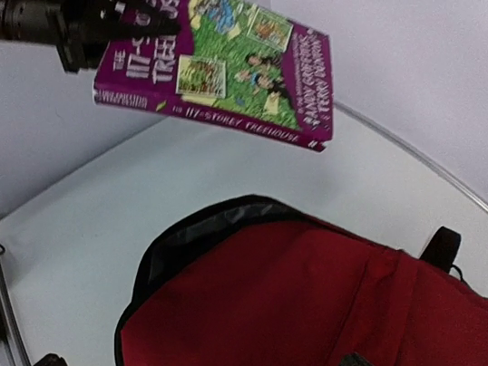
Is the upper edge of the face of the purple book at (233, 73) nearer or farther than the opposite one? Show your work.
Normal (right, down, forward): (0.30, -0.27, -0.92)
Result: farther
